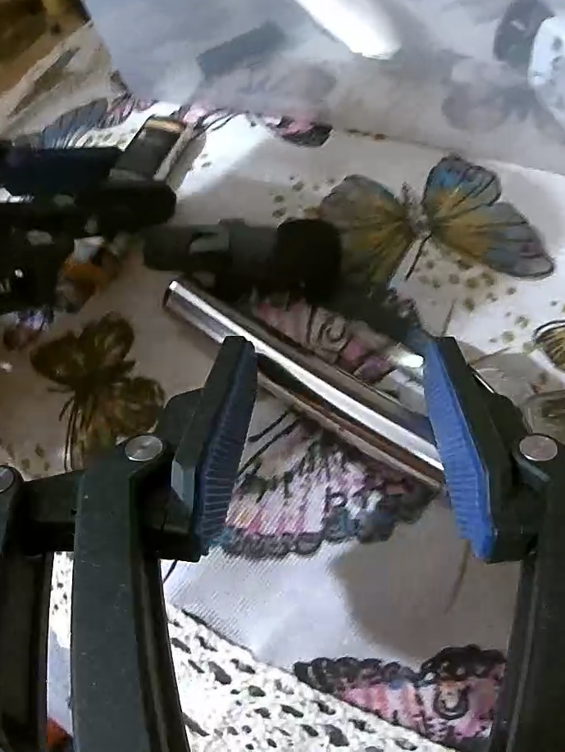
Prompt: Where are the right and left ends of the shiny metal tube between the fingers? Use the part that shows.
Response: x=449, y=475 and x=172, y=280

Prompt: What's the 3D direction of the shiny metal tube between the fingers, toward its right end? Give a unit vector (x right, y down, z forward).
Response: [0.74, 0.55, -0.38]

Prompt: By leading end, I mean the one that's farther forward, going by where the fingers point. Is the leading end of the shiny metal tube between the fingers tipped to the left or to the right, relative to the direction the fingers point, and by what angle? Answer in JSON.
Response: {"direction": "left", "degrees": 56}

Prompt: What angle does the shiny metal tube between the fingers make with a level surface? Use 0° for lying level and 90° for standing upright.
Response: 2 degrees.

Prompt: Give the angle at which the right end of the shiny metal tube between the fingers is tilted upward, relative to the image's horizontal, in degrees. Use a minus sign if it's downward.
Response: -35

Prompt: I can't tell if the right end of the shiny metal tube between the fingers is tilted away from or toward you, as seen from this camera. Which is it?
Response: Toward.

